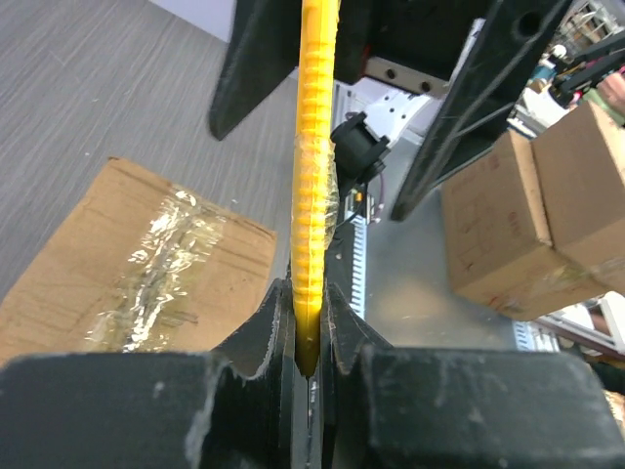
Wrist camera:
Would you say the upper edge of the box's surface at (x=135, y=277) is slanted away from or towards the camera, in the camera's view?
away
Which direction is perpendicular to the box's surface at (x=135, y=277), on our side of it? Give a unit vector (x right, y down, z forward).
x=0.47, y=-0.47, z=-0.74
